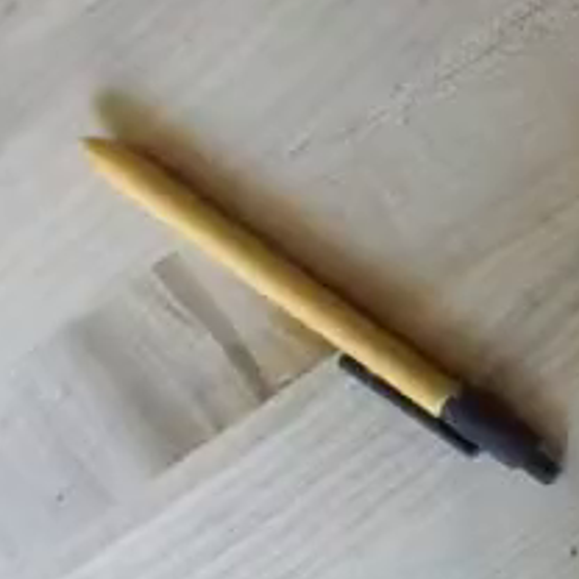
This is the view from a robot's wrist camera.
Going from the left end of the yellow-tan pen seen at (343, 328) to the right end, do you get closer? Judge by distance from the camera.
Yes
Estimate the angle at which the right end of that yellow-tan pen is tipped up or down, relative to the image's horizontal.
Down by 36 degrees
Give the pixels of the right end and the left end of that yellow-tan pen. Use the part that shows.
(552, 480) and (85, 139)
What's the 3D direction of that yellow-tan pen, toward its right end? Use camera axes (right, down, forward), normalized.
(0.70, 0.57, -0.43)
